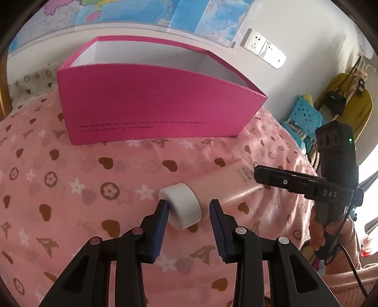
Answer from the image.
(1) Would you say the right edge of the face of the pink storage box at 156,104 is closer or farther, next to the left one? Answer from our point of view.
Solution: Farther
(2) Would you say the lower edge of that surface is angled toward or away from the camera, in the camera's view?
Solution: Away
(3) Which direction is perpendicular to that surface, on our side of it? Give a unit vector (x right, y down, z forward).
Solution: [0.34, 0.79, -0.51]
